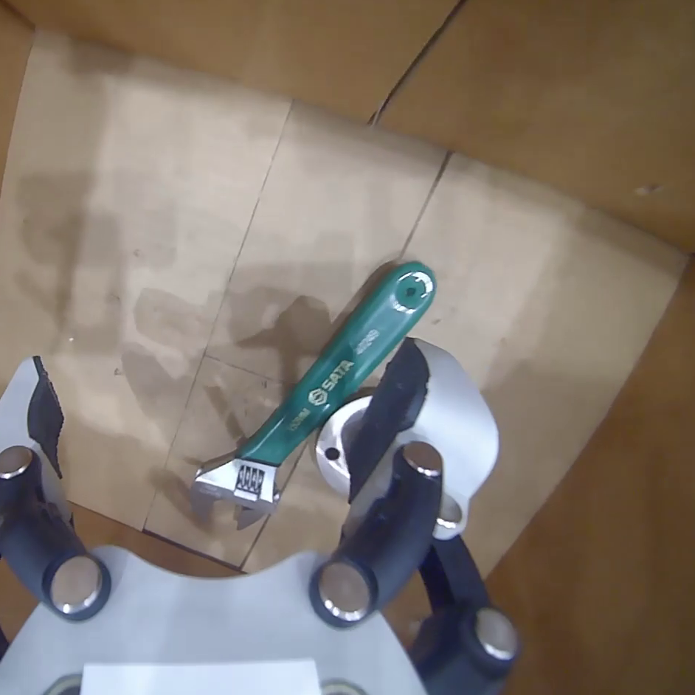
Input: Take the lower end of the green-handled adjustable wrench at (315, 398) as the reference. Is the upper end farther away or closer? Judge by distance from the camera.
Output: closer
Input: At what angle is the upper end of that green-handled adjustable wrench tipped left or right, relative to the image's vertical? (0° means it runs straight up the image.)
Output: 40 degrees right
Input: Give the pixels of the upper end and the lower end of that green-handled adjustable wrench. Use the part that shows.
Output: (424, 265) and (206, 525)
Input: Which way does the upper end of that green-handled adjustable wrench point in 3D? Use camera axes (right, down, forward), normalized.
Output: [0.61, -0.78, -0.14]
